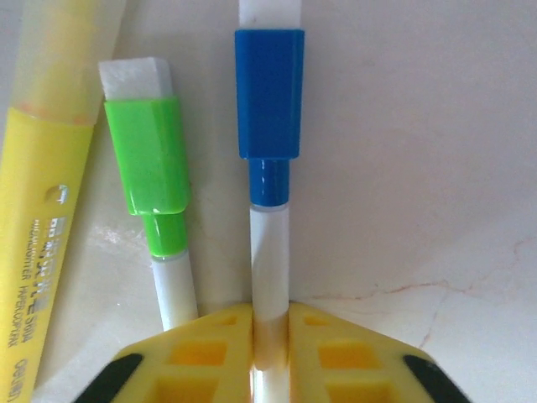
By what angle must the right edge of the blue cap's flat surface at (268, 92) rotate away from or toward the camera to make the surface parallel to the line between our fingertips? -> 0 degrees
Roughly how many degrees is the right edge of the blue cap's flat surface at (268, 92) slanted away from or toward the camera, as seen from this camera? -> 0 degrees
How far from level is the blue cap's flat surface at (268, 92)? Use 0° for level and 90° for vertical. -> 1 degree
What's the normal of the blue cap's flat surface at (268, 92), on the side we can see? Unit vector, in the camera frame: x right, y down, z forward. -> [-0.01, 0.35, -0.94]
